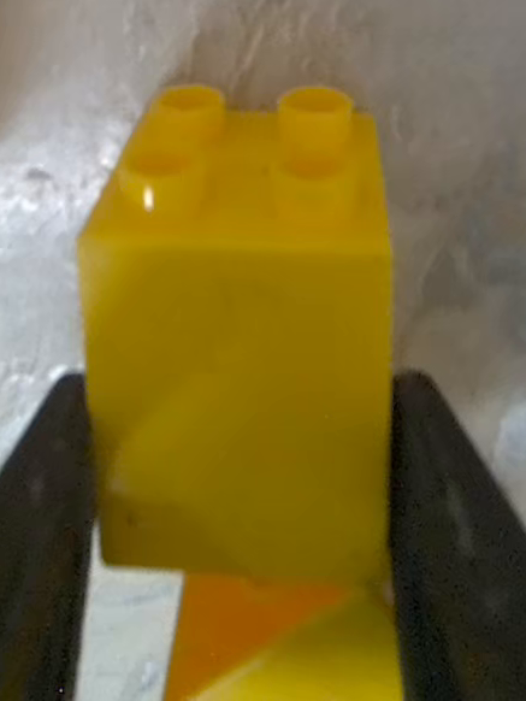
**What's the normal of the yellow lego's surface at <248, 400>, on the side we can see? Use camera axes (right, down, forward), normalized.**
[-0.08, 0.55, -0.83]

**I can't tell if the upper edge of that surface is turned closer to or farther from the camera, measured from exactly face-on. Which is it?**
Closer to the camera

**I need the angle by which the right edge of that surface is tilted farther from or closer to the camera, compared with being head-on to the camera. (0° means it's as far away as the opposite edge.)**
7 degrees closer to the camera

